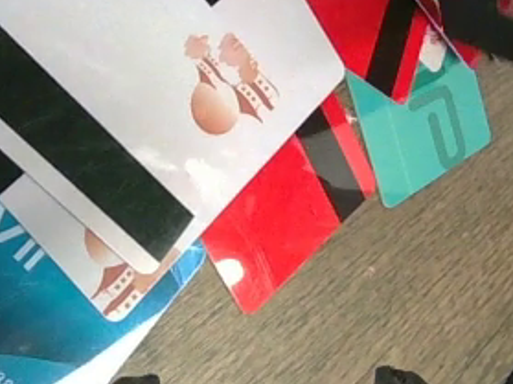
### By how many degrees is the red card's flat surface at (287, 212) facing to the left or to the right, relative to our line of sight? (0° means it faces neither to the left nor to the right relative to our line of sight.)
Right by 41 deg.

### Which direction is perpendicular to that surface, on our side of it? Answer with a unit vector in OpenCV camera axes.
x=0.62, y=0.05, z=-0.78

